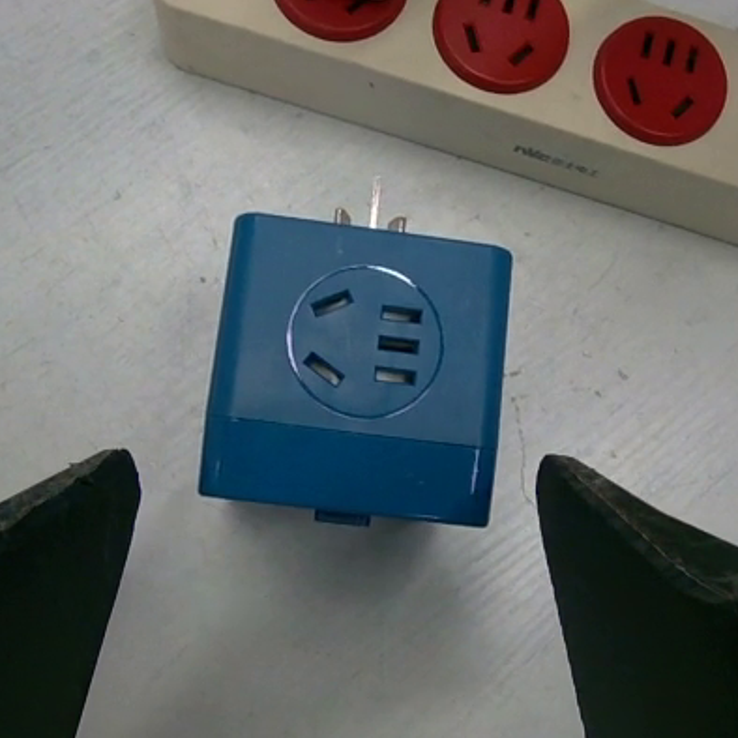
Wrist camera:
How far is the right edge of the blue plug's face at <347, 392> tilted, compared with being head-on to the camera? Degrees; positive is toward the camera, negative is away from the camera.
-5
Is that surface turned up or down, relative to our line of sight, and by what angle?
up by 8 degrees
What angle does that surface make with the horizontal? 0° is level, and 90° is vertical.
2 degrees
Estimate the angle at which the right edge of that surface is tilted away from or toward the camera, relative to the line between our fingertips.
away by 7 degrees
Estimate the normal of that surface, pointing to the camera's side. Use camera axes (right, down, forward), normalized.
(0.12, -0.16, -0.98)
